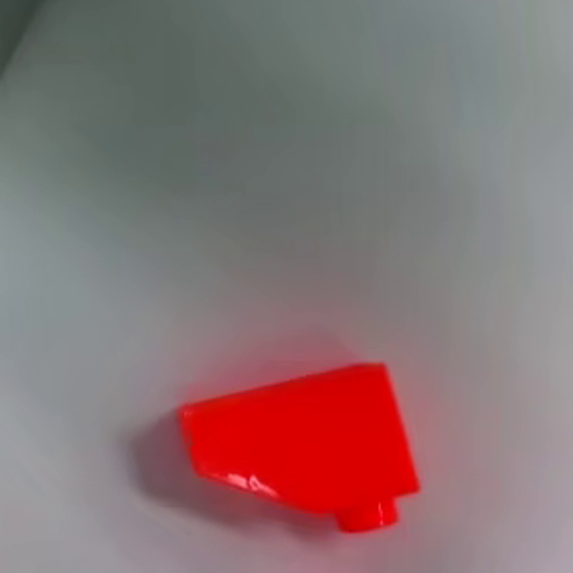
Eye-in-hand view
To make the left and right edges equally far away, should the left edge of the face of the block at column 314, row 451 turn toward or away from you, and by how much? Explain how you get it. Normal (right, down, forward): (0.10, 0.01, -0.99)
Result: turn it 7° away from me
